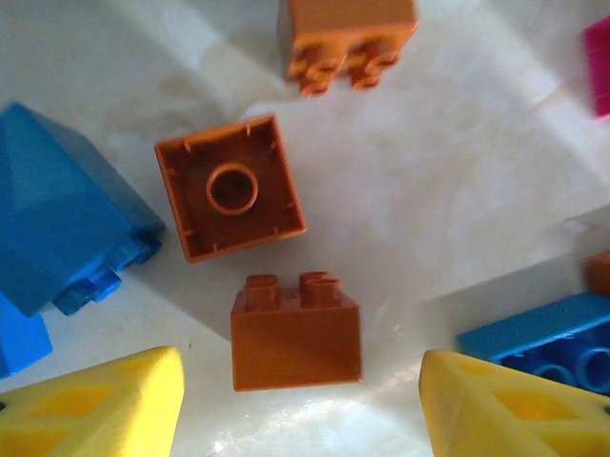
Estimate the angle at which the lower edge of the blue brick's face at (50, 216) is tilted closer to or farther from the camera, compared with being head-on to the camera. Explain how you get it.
Normal (right, down, forward): [0.13, 0.00, -0.99]
Result: closer by 1°

